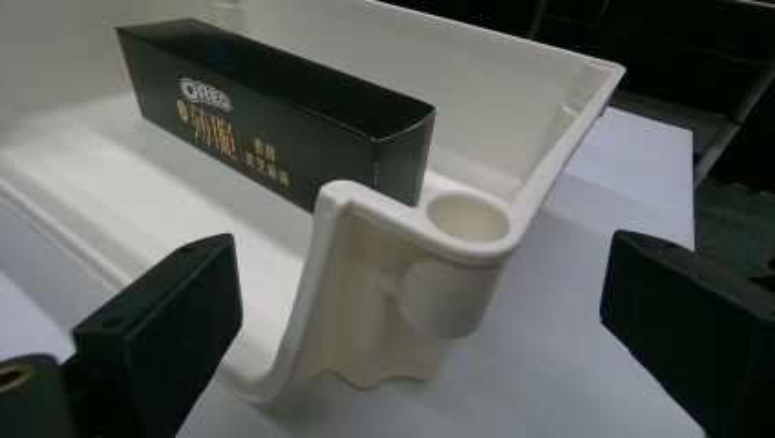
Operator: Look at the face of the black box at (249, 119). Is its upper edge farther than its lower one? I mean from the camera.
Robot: no
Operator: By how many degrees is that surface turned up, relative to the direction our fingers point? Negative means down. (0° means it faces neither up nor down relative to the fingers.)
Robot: -17
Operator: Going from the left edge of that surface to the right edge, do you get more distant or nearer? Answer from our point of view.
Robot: nearer
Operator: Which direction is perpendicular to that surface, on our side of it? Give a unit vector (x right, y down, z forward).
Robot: x=-0.57, y=0.45, z=-0.69
